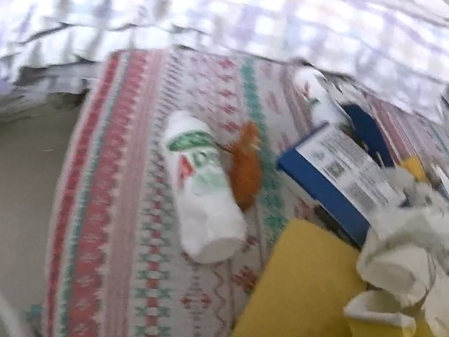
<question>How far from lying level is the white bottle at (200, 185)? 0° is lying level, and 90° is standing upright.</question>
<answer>4°.</answer>
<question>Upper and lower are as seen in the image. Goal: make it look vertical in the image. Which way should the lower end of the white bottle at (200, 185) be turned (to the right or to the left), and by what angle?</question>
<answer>Turn it 16° left.</answer>
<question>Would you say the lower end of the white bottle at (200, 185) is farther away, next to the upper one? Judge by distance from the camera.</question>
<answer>No.</answer>
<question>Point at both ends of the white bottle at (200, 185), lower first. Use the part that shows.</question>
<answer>(221, 261) and (178, 110)</answer>
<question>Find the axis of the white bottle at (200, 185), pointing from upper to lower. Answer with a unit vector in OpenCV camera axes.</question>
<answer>x=0.26, y=0.77, z=-0.58</answer>
